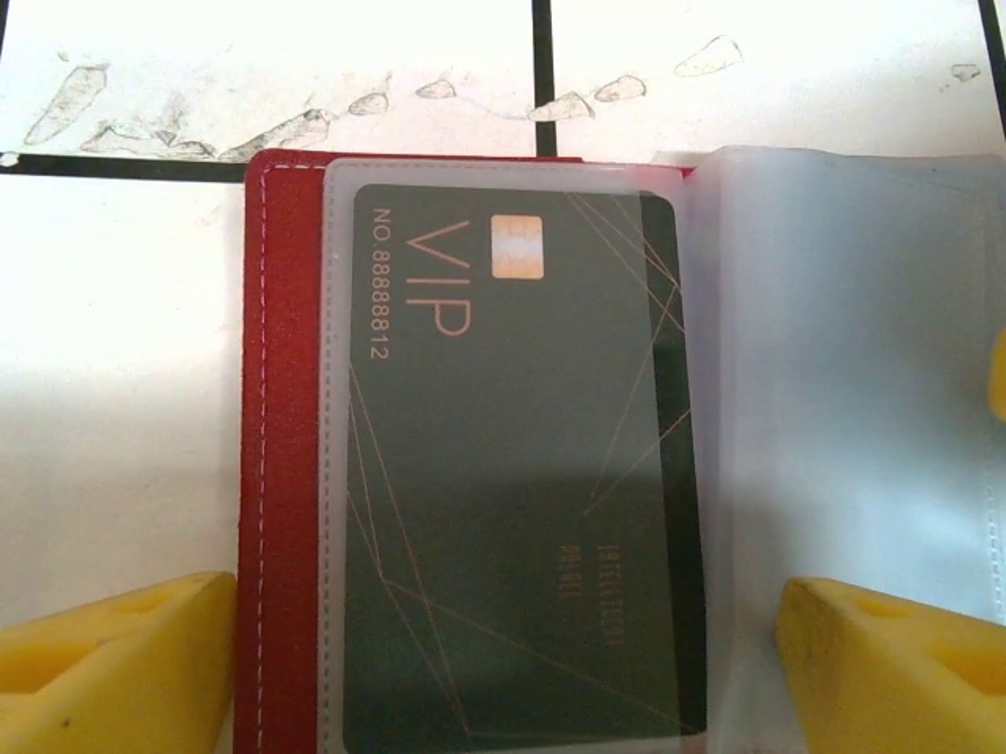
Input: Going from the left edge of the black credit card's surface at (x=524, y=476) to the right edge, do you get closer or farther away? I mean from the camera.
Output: farther away
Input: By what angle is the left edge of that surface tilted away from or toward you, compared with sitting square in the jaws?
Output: toward by 7 degrees
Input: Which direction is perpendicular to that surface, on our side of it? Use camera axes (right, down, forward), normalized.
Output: [0.11, -0.19, -0.98]
